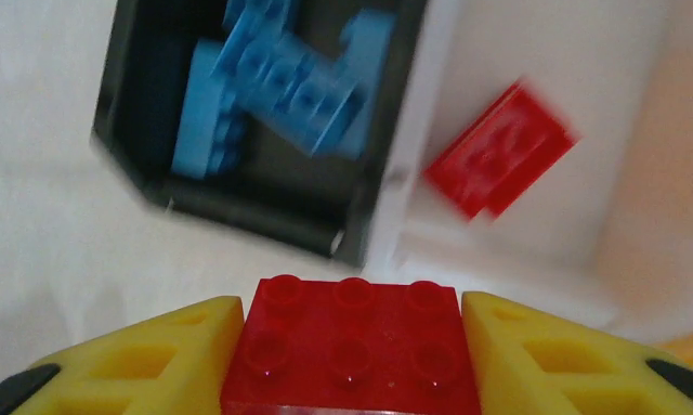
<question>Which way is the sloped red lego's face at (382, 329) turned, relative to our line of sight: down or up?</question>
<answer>up</answer>
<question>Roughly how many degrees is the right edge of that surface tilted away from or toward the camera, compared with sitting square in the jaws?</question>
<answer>toward the camera by 2 degrees</answer>
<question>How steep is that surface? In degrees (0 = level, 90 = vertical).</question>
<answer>57 degrees</answer>
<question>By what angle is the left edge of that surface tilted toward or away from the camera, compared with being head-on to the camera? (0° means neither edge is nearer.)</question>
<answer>0 degrees</answer>
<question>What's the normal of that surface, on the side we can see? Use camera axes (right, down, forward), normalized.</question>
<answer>(-0.05, -0.73, -0.68)</answer>
